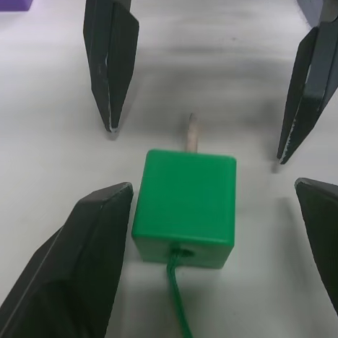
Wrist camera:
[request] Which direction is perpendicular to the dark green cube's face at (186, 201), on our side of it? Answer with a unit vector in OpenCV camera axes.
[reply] [-0.03, -0.53, -0.85]
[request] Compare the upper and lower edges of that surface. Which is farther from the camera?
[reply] Upper
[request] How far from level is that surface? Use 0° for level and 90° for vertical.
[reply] 1 degree
